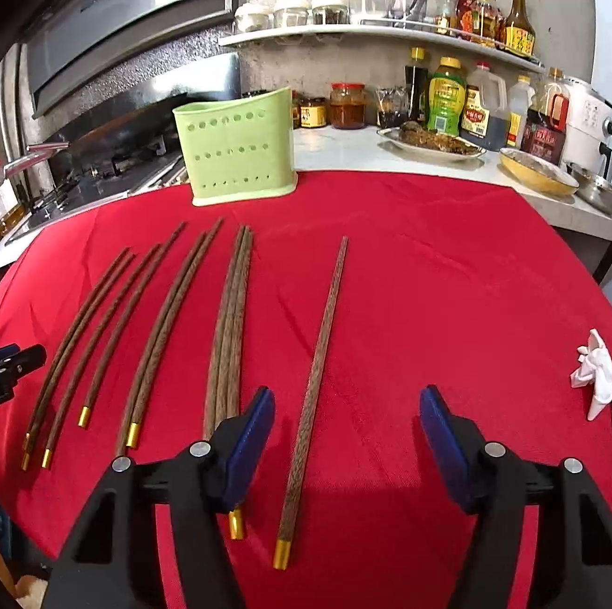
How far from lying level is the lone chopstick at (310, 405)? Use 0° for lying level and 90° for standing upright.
0°

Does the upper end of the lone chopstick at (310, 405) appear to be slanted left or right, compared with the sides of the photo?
right

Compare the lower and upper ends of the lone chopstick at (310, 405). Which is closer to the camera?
lower

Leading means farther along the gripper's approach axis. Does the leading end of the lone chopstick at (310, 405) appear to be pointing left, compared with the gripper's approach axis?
no

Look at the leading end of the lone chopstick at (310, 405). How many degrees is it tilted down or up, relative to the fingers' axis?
up by 34°

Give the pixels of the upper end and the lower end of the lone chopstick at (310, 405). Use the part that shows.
(346, 237) and (279, 569)

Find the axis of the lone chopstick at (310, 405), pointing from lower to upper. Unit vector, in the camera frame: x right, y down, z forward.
[0.21, -0.72, 0.66]

